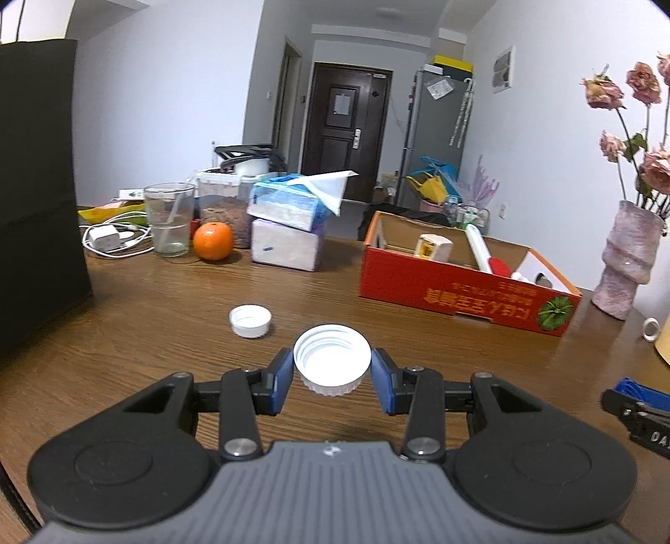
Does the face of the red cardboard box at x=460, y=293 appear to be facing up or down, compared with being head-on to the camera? down
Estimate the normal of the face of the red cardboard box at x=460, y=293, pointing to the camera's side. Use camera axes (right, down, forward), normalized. (-0.20, 0.42, -0.89)
